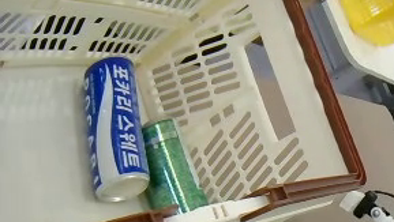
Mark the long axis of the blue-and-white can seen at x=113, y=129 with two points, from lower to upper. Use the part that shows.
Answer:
x=123, y=200 and x=107, y=57
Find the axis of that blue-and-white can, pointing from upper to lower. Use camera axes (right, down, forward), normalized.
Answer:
(0.19, 0.88, -0.44)
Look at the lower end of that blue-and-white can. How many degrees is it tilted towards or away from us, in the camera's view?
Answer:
Towards us by 27°
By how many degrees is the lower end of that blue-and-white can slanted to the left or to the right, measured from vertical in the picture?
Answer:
To the right by 6°
